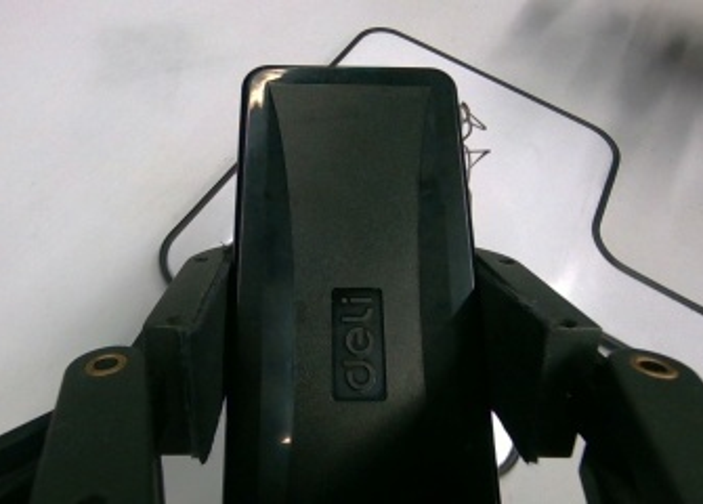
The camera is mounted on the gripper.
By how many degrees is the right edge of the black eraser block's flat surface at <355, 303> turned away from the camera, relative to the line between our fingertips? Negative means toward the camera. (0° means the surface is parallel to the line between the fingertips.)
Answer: 2
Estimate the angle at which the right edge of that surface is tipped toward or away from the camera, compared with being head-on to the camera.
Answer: 8 deg away from the camera
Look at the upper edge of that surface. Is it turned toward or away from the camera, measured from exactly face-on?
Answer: Away from the camera
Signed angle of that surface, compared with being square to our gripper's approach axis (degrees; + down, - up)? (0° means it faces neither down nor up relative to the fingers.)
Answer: -33
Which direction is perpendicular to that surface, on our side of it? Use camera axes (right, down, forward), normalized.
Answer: [0.13, -0.27, -0.96]
